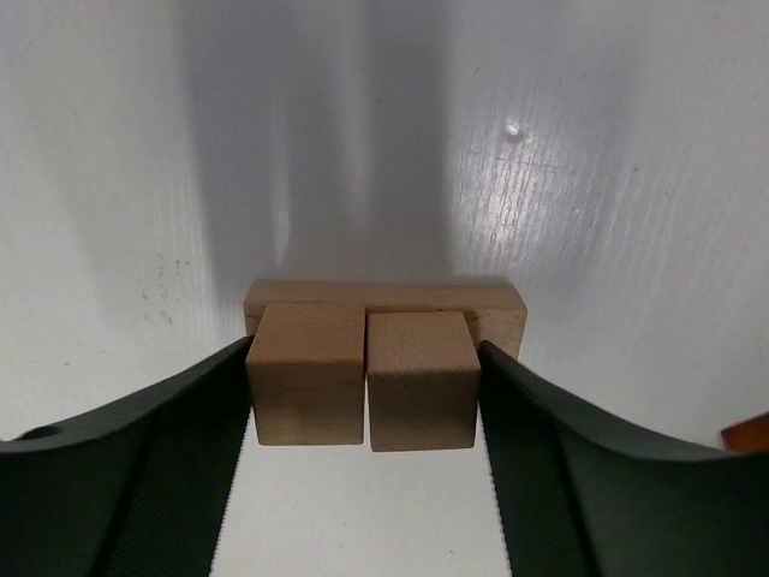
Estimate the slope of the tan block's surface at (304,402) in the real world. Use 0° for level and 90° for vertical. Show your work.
Normal (right, down, forward): (0.06, 0.42, -0.91)
Up: (0.02, 0.48, -0.88)
Result: 4°
